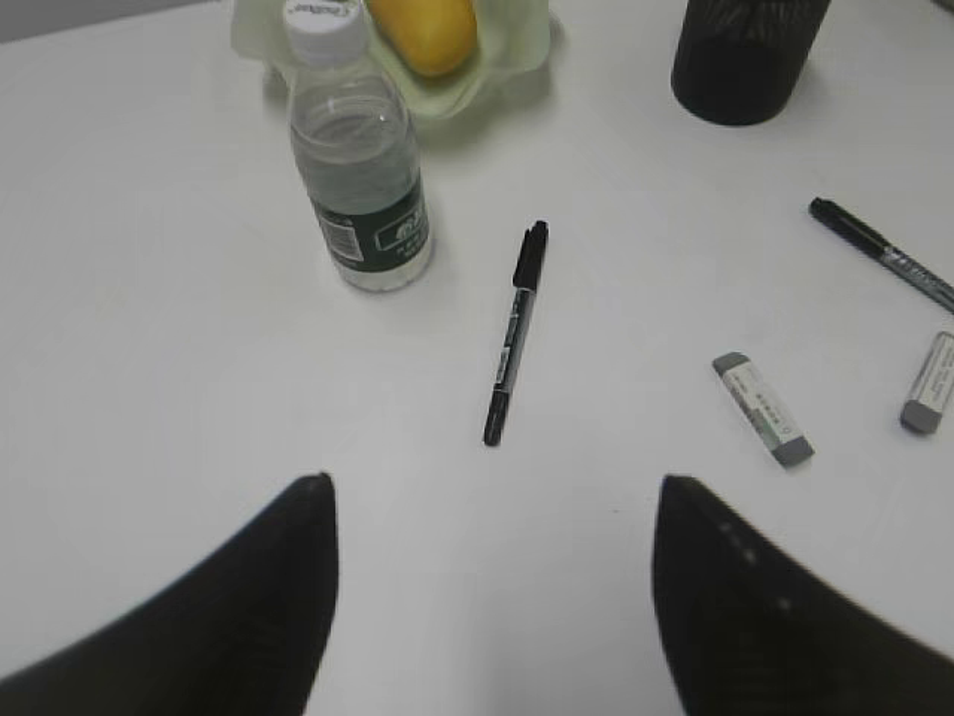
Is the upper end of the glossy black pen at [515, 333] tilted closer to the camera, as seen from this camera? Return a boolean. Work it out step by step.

Ends: upper [539, 221]; lower [490, 445]
Axis, lower to upper (right, down, forward): [0.22, -0.89, 0.41]
Result: false

